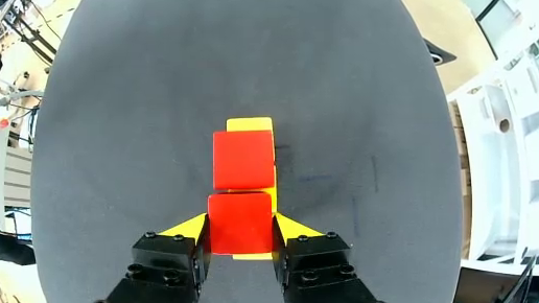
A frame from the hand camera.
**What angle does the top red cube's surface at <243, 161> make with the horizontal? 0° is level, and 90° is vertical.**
1°

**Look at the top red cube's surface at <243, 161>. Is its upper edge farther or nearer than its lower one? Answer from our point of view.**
farther

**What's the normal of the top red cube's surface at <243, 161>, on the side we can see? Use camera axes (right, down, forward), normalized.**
(0.11, -0.20, -0.97)

